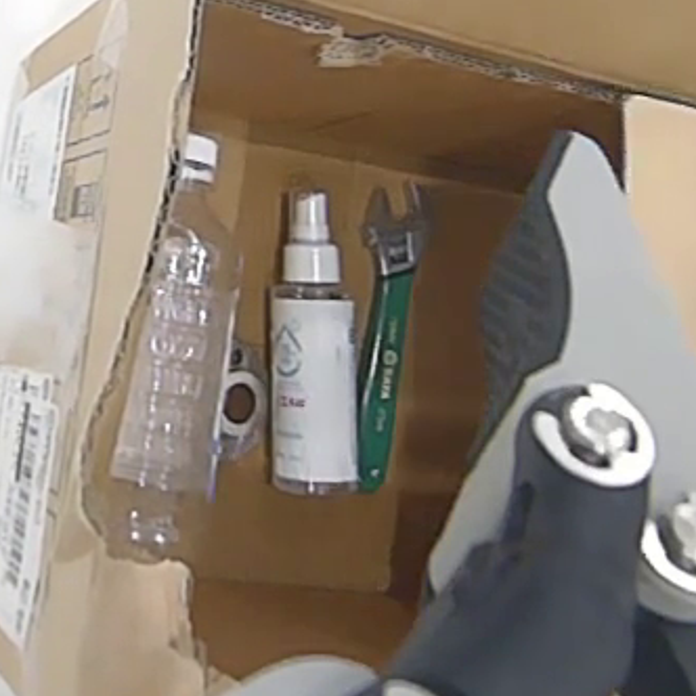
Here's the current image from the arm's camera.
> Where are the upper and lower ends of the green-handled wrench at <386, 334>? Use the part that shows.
<401, 183> and <369, 491>
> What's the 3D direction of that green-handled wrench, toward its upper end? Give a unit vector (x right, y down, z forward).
[0.14, -0.99, 0.08]
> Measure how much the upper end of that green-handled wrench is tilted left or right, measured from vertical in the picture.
6° right
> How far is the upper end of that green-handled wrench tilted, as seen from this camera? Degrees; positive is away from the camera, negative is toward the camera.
5
